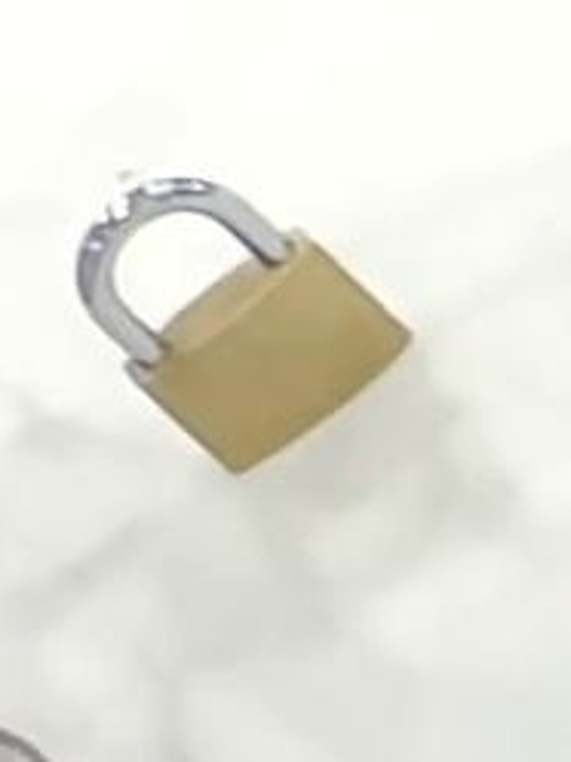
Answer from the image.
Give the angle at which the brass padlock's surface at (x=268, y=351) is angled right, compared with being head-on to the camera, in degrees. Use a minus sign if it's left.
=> 20
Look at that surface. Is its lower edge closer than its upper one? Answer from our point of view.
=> no
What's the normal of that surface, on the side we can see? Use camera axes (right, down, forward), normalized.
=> [0.31, 0.46, -0.83]
